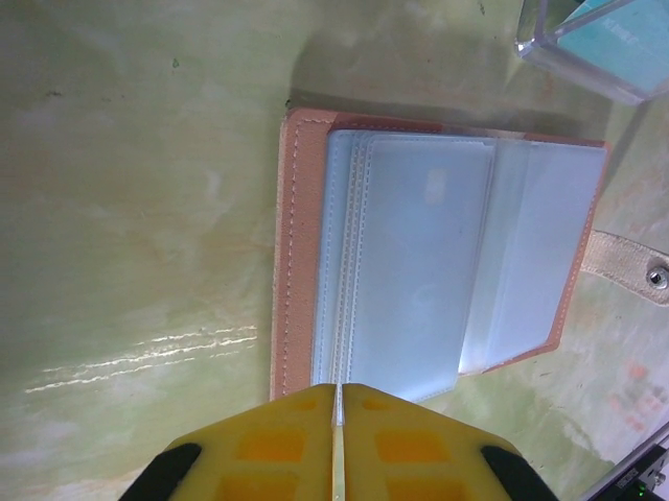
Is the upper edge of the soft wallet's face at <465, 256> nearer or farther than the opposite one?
Nearer
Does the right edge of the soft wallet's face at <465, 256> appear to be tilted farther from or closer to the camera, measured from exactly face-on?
Farther from the camera
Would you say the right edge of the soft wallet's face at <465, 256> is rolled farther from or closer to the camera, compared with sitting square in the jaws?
Farther from the camera
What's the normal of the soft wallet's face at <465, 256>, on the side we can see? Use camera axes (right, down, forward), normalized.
(0.53, 0.27, -0.80)
